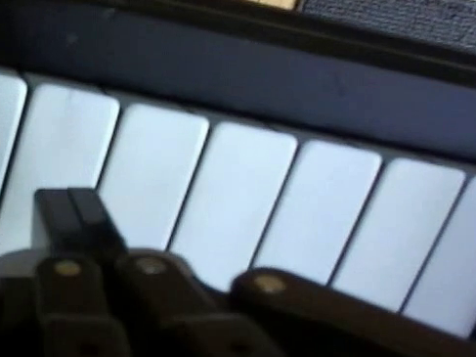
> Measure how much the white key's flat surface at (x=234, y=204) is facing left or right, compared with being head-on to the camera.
right by 25°
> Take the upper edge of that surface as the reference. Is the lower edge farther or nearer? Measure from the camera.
farther
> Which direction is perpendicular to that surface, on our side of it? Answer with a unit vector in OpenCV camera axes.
[0.39, 0.35, -0.85]
